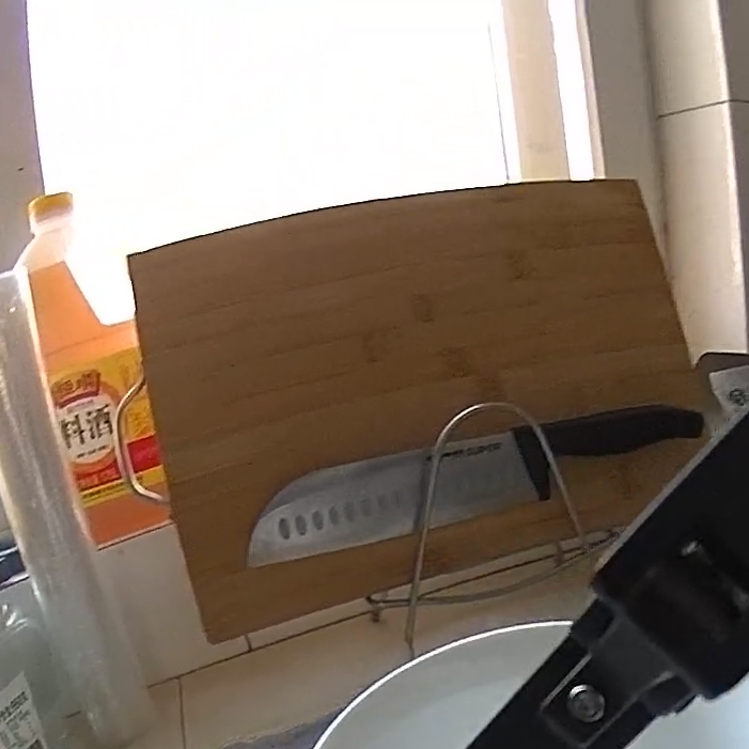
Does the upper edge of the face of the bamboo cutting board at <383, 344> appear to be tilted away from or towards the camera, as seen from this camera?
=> away
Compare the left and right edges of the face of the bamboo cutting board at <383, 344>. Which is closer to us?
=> left
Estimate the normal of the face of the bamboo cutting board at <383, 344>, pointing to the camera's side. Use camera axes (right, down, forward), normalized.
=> [0.14, -0.29, -0.95]
